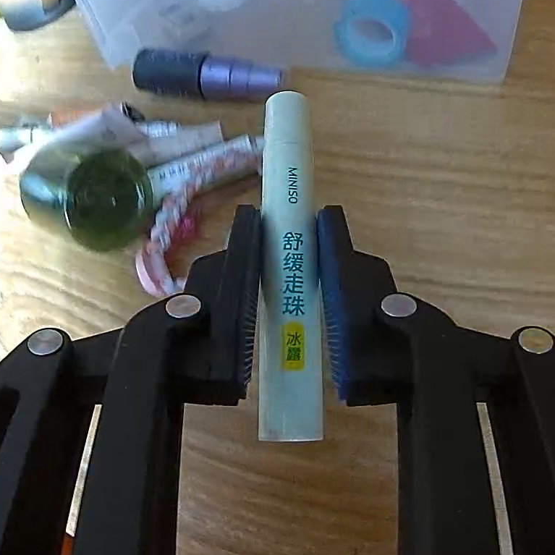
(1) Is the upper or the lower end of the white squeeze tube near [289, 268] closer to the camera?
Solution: Lower
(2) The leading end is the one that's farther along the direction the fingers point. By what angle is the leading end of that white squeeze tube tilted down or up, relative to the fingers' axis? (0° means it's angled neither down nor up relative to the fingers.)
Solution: 37 degrees up
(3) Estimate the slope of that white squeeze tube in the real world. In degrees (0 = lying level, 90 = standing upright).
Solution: 9 degrees
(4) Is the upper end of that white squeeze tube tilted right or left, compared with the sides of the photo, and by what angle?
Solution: 1 degree left
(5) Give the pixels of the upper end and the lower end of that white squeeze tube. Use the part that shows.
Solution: [286, 92] and [291, 441]
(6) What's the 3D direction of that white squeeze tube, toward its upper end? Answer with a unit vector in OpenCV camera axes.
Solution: (0.00, -0.96, 0.28)
